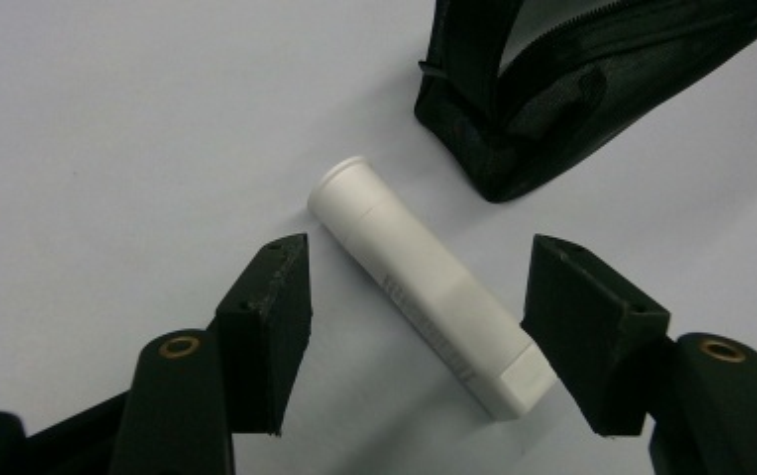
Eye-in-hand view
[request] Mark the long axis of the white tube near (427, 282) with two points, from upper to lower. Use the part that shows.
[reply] (332, 169) and (532, 406)
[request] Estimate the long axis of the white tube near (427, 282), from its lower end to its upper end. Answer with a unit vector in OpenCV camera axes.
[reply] x=-0.62, y=-0.74, z=0.26
